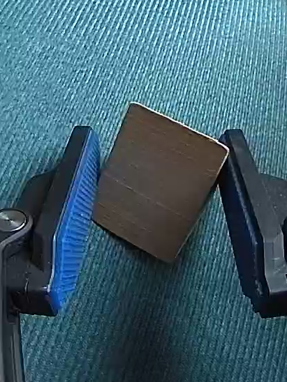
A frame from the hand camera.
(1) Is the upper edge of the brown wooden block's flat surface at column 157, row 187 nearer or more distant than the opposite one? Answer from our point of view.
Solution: nearer
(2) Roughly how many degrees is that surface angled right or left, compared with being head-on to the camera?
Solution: left by 18°
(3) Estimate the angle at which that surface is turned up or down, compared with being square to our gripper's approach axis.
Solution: up by 17°
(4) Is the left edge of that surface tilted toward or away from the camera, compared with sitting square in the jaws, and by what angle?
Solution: away by 18°
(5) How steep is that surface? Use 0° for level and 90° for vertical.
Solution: 48°
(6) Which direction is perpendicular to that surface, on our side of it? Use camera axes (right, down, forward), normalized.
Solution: (-0.32, 0.33, -0.89)
